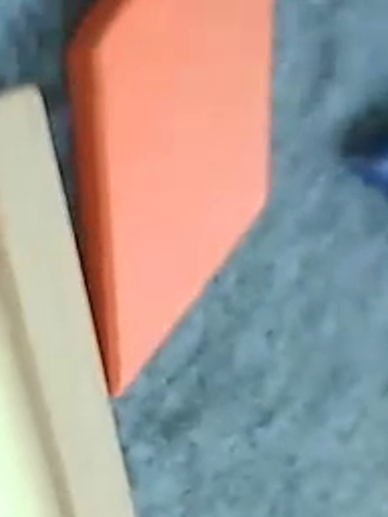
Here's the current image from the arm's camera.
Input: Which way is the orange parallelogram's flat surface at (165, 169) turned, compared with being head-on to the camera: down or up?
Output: down
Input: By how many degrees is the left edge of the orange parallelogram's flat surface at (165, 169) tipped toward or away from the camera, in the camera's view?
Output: toward by 29°
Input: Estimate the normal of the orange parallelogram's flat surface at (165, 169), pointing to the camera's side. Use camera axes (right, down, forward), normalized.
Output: [0.51, 0.25, -0.83]
